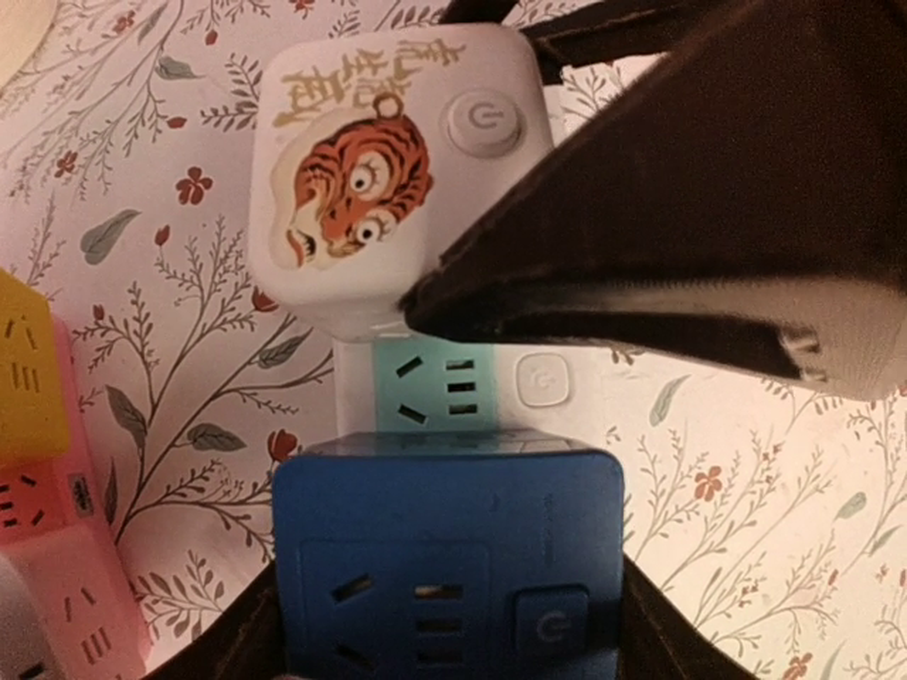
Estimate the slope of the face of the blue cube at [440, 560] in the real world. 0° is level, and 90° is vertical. 2°
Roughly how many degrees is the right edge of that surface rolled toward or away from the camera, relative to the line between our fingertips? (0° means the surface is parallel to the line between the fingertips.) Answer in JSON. {"direction": "away", "degrees": 1}
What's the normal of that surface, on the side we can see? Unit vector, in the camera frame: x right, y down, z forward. x=0.02, y=-0.13, z=-0.99
